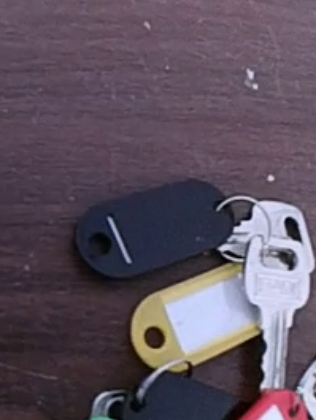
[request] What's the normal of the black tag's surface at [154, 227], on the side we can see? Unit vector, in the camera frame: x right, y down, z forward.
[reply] x=0.34, y=-0.42, z=-0.84
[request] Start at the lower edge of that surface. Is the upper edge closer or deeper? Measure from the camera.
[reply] deeper
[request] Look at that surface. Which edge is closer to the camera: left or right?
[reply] left
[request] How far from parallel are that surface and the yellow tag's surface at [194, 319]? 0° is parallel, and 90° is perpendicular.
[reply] 5 degrees
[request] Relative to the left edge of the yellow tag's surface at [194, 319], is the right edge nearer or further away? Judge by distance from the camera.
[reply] further away
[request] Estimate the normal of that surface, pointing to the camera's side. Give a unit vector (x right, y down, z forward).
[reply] x=0.33, y=-0.34, z=-0.88
